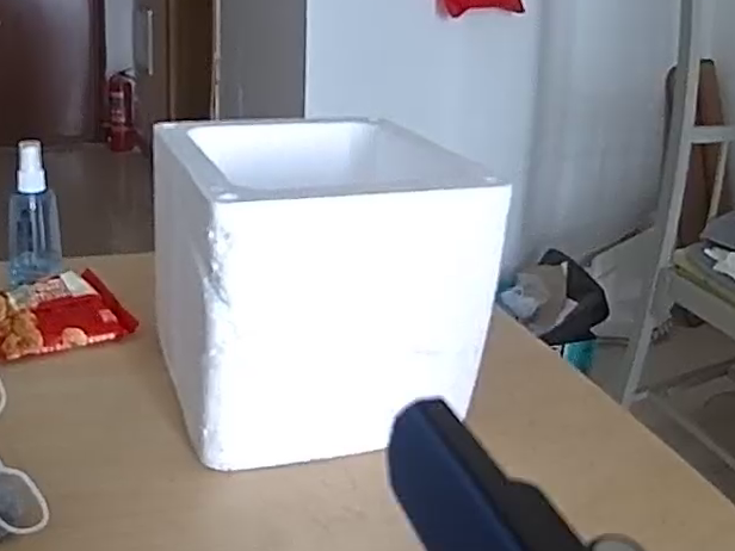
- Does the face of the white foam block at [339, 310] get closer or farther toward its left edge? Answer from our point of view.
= Closer
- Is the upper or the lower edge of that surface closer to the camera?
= Upper
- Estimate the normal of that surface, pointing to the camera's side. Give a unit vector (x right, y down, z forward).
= x=0.42, y=0.40, z=-0.82
